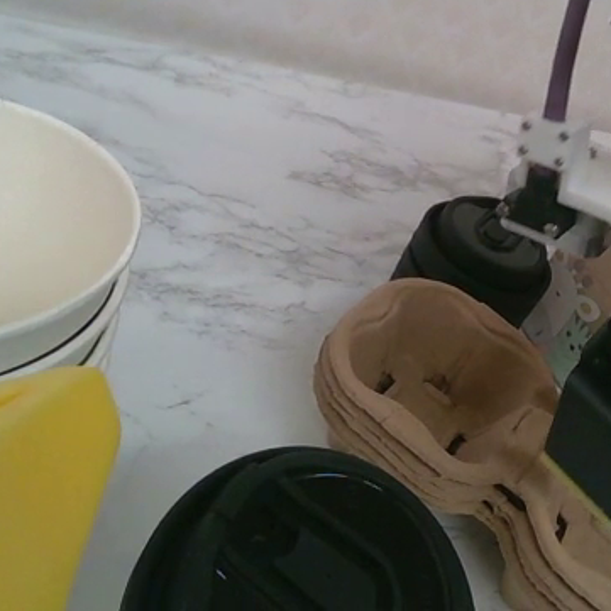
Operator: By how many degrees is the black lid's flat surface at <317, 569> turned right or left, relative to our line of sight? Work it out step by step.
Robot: Normal (right, down, forward): [0.38, -0.66, -0.65]
Result: Right by 24 degrees.
